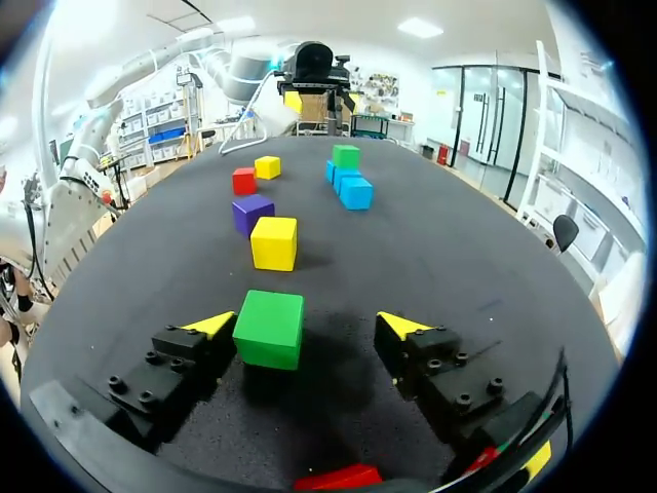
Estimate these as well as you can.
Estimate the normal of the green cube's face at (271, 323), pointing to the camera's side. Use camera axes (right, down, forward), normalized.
[0.09, -0.81, -0.58]
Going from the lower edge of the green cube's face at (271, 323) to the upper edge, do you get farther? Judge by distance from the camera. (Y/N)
Y
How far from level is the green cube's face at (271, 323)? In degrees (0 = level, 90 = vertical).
2 degrees
